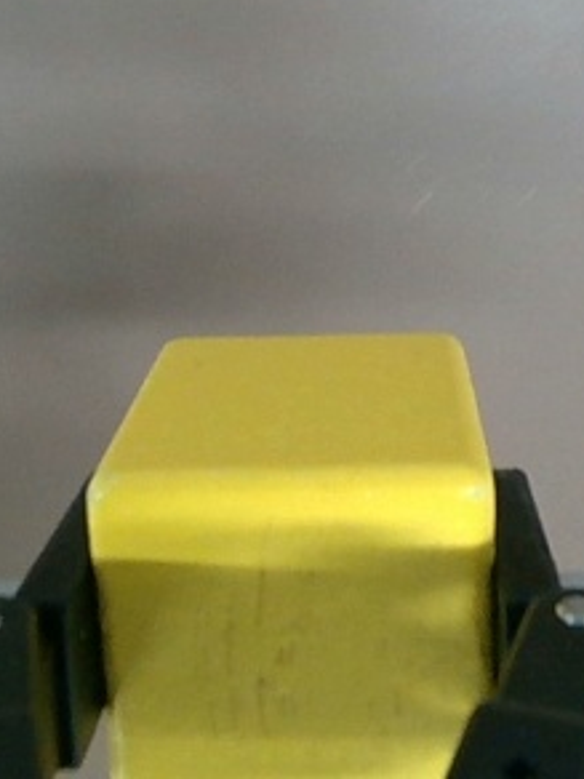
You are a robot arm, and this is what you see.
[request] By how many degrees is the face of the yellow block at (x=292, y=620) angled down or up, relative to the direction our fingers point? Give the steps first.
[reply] Normal (right, down, forward): x=-0.11, y=0.37, z=-0.92
Fingers: x=0.07, y=-0.34, z=0.94
Result: Down by 2°.
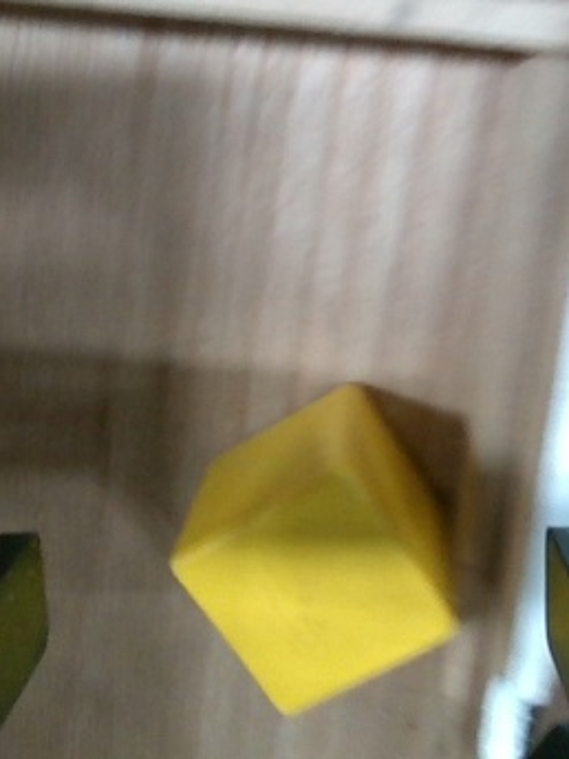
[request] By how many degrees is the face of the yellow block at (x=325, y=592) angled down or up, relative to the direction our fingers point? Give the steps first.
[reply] Normal (right, down, forward): x=-0.18, y=0.41, z=-0.90
Fingers: x=0.07, y=-0.28, z=0.96
Result: Down by 8°.
